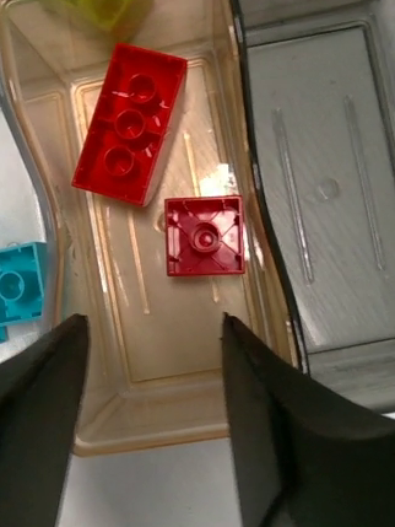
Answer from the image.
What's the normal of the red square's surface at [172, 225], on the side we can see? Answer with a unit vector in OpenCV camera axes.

x=0.01, y=0.02, z=-1.00

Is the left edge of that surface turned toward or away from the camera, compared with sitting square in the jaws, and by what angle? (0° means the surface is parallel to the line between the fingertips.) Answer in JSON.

{"direction": "away", "degrees": 2}

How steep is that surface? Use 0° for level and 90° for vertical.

5 degrees

